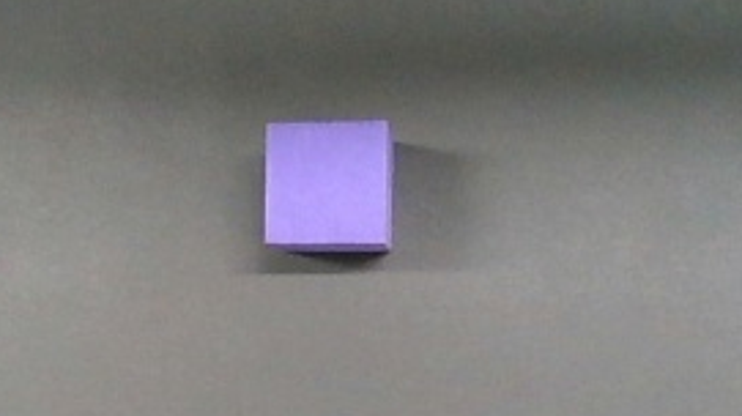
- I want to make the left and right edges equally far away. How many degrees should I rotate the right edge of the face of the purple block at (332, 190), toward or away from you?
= Turn it away from me by 5 degrees
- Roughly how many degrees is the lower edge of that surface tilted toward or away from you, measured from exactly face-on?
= Toward me by 7 degrees
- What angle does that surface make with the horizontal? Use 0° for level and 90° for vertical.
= 2 degrees
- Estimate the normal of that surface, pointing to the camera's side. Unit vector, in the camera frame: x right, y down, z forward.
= (-0.04, -0.10, -0.99)
